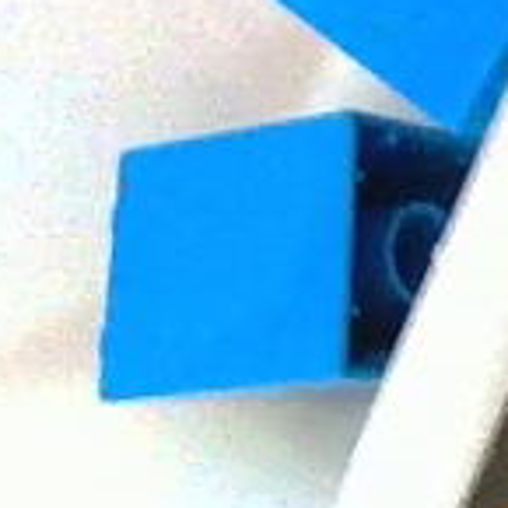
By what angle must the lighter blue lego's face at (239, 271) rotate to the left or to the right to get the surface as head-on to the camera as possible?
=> turn it right by 49°
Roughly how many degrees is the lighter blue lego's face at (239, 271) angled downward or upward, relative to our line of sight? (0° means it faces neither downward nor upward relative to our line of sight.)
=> up by 8°
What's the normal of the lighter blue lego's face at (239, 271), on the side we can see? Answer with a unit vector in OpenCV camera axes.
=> (-0.75, -0.10, -0.66)
